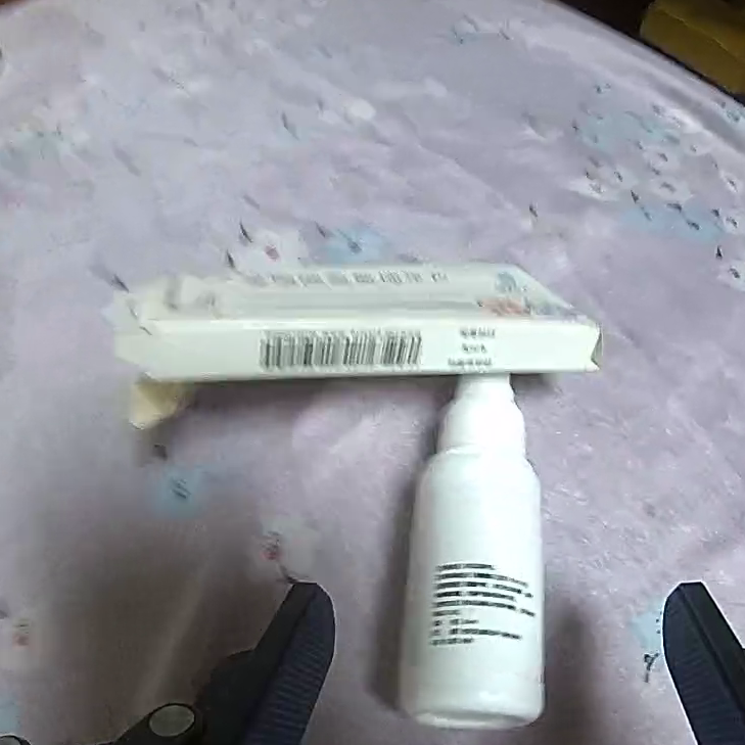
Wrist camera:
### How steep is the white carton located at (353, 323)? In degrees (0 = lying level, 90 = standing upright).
7°

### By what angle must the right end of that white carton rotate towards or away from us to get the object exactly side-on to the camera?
Turn it 11° towards us

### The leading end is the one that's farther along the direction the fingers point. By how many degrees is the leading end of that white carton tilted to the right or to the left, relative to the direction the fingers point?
68° right

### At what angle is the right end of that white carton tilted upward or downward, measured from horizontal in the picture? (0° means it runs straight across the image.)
2° up

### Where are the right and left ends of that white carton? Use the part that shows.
(599, 321) and (109, 338)

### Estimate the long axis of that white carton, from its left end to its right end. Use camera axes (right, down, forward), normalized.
[0.98, -0.04, 0.19]

